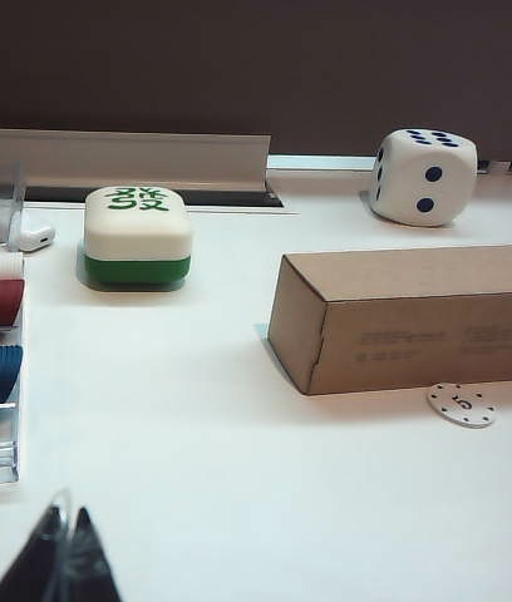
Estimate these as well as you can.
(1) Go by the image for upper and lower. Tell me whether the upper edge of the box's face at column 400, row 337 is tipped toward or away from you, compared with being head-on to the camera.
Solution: toward me
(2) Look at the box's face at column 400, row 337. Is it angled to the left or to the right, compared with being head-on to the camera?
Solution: to the right
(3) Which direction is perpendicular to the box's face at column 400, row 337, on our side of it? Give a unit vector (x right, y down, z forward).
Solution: x=0.34, y=0.48, z=-0.81
